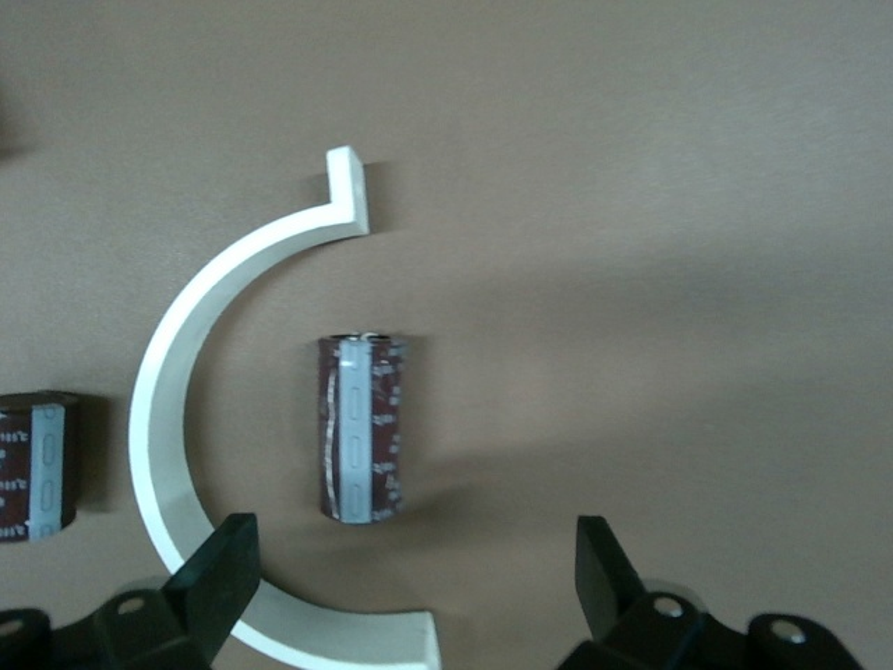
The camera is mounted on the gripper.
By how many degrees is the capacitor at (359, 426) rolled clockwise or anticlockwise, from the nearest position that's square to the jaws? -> 4 deg clockwise
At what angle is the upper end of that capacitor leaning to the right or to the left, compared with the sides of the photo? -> 2 deg right
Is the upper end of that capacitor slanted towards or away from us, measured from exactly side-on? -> towards
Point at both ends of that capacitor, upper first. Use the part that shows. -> (363, 332) and (356, 524)
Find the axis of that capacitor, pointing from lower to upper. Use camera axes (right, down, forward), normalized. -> x=0.05, y=-1.00, z=-0.08
